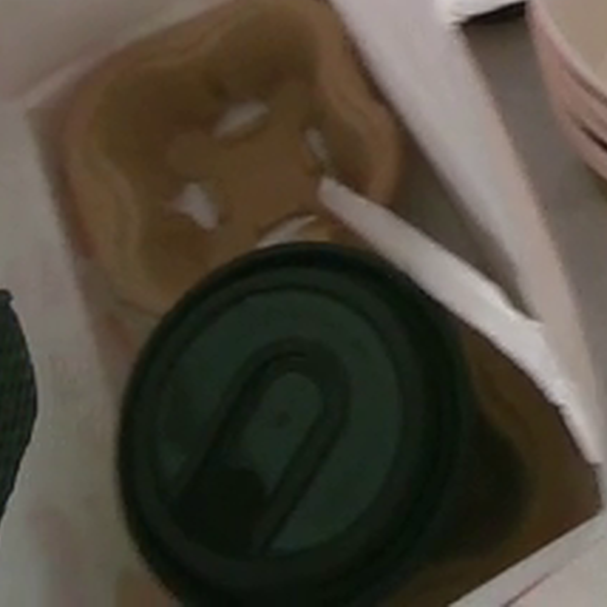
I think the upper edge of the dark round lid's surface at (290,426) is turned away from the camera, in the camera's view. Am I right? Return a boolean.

true

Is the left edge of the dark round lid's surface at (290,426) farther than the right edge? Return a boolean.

true

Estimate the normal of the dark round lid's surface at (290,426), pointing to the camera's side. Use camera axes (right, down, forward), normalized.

x=-0.27, y=-0.24, z=-0.93

